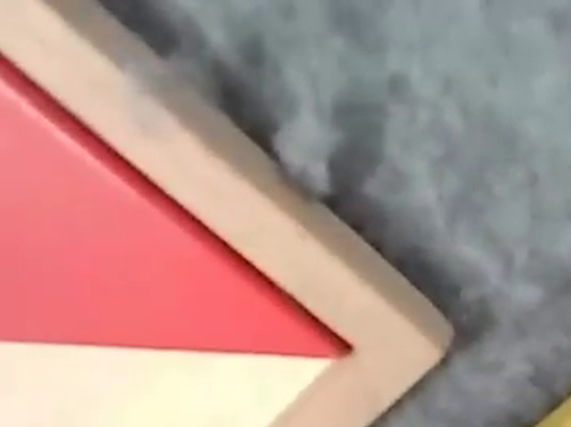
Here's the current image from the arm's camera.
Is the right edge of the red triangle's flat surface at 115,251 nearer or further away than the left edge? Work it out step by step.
Normal (right, down, forward): x=-0.38, y=0.34, z=-0.86
Result: nearer
